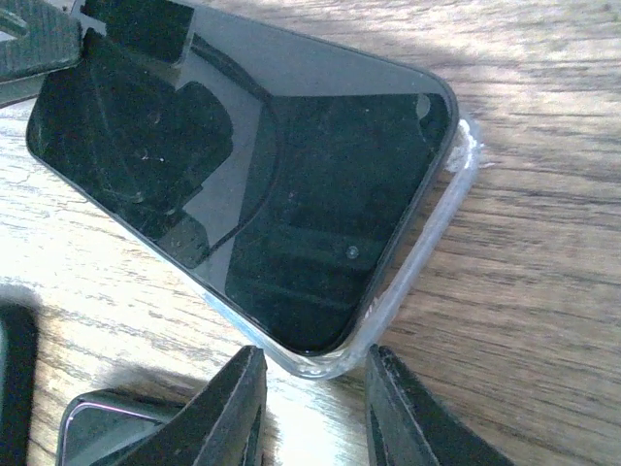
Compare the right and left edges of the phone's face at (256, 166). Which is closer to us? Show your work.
Normal (right, down, forward): [-0.41, -0.06, -0.91]
Result: right

